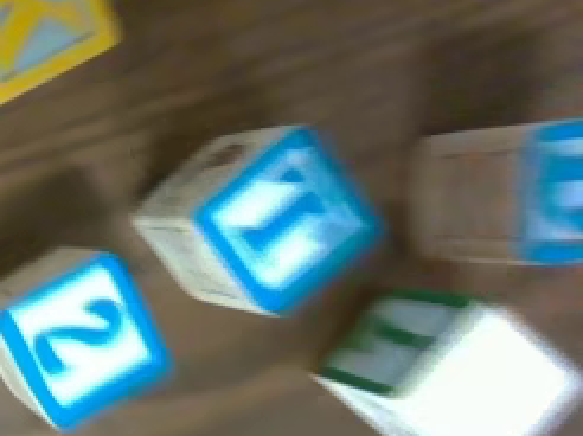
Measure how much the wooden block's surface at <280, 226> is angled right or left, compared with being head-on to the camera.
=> right by 31°
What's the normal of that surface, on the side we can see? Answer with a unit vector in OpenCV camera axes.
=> x=0.53, y=0.03, z=-0.85
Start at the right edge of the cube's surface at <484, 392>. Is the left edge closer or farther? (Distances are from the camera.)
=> closer
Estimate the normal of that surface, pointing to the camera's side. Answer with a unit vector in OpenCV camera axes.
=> x=0.55, y=0.02, z=-0.84
